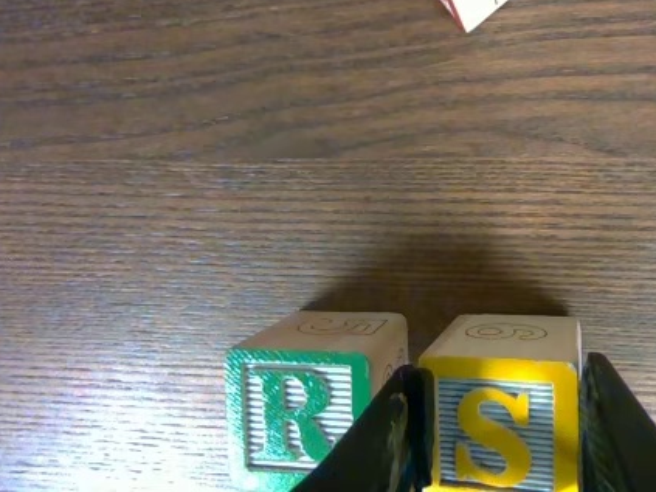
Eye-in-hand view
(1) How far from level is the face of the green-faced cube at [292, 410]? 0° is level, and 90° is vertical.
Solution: 1 deg
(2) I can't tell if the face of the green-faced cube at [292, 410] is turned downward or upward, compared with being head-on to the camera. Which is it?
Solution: Down
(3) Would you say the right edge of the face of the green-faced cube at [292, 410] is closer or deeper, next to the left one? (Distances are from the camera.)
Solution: Closer
